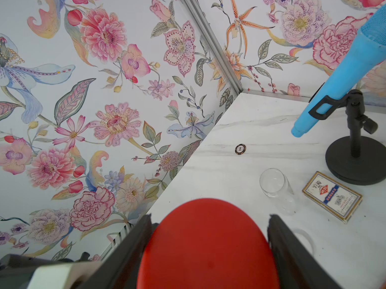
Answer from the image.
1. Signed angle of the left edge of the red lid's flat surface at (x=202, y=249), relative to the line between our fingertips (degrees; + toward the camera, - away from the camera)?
0
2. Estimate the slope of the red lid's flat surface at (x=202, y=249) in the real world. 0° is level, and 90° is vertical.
33°
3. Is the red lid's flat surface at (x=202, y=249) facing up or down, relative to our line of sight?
up
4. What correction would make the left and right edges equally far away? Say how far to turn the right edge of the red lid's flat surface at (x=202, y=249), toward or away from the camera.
turn it away from the camera by 2°
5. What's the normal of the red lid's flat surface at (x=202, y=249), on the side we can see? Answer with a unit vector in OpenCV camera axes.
(-0.07, -0.65, -0.76)
